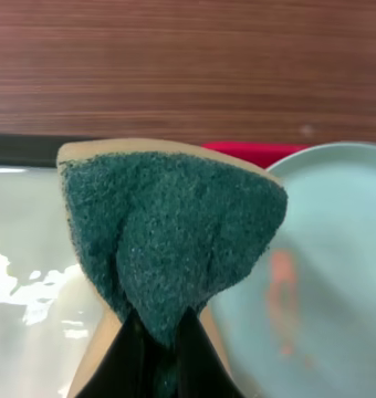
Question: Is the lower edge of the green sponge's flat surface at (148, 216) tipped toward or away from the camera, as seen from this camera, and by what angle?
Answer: away from the camera by 8°

